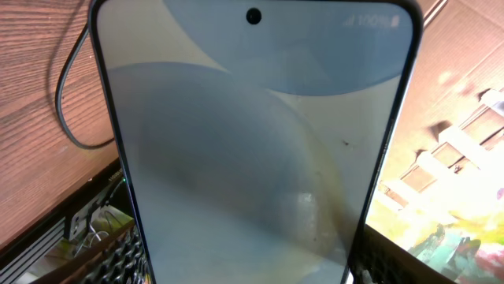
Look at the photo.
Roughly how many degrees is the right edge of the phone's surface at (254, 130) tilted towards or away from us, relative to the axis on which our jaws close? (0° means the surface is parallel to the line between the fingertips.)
towards by 2°
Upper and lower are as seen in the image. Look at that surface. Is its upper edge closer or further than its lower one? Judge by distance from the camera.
closer
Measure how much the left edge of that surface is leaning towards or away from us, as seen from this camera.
away by 2°
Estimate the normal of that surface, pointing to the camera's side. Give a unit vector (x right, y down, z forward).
(-0.04, 0.41, -0.91)
